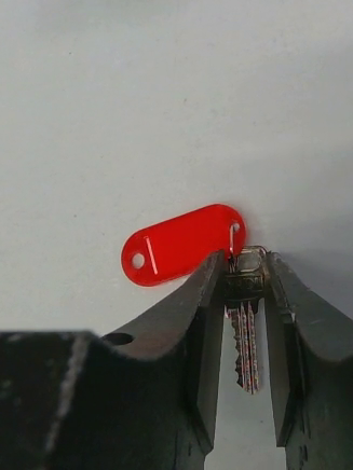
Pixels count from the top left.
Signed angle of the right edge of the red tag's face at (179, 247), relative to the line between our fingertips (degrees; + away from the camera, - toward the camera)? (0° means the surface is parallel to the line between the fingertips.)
-9
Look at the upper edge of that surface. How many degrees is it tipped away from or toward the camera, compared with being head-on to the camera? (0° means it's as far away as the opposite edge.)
Away by 6 degrees
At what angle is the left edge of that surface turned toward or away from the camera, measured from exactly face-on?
Away by 19 degrees
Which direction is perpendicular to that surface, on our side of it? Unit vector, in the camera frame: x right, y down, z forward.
[-0.33, -0.12, -0.94]
